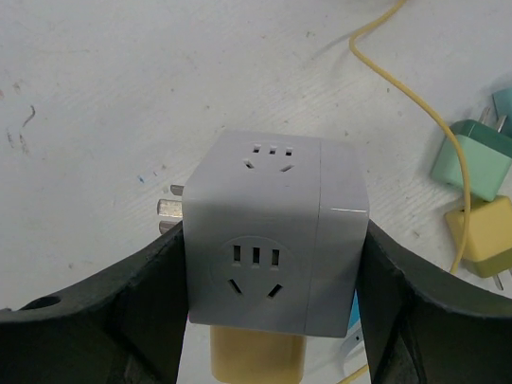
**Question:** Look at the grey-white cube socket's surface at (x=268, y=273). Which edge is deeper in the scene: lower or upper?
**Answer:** lower

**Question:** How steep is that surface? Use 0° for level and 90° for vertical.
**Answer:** 24 degrees

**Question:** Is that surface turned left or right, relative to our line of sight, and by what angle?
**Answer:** 8 degrees left

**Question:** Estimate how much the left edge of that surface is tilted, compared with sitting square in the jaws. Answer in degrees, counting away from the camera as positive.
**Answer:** 3

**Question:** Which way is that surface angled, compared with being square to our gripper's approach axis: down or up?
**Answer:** up

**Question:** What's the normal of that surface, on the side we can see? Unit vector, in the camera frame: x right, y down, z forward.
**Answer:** [-0.15, 0.44, -0.88]

